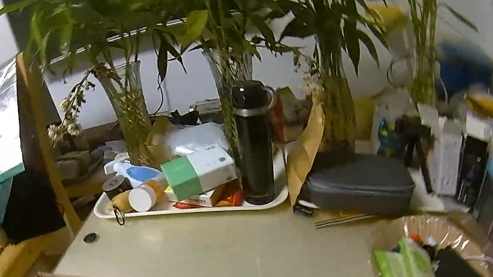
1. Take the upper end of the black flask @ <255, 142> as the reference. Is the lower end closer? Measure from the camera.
no
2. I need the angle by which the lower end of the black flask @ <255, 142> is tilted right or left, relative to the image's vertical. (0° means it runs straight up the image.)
right by 4 degrees
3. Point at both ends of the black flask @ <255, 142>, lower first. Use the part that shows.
<258, 204> and <249, 80>
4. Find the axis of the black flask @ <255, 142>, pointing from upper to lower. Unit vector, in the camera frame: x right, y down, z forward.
(0.06, 0.91, 0.42)
